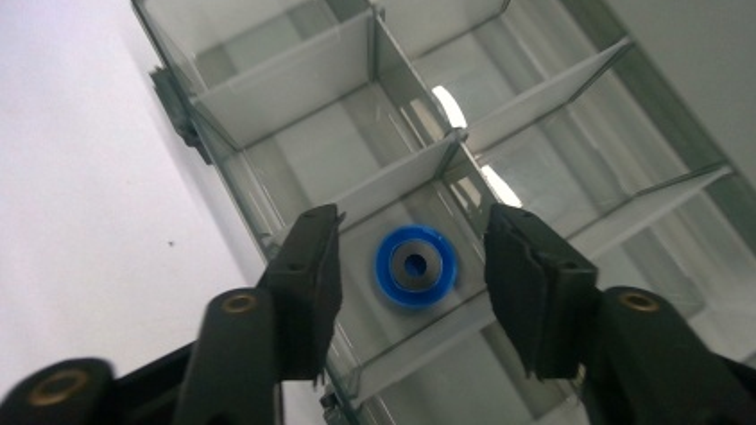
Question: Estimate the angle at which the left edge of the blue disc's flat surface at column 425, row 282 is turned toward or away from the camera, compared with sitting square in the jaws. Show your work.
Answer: Normal (right, down, forward): [0.03, -0.11, -0.99]
Line between the fingertips: [1.00, 0.01, 0.00]
Result: Toward the camera by 2 degrees

